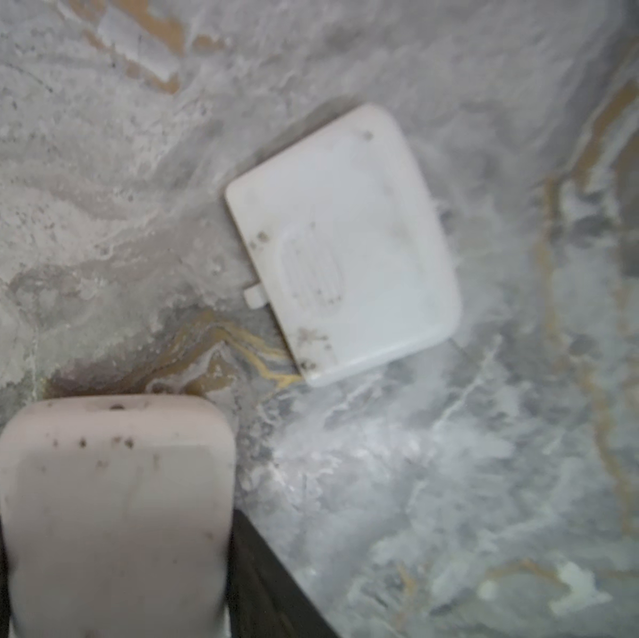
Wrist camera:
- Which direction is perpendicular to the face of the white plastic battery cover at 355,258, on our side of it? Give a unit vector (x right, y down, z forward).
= (0.30, 0.22, -0.93)
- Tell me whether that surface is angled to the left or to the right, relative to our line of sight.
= to the right
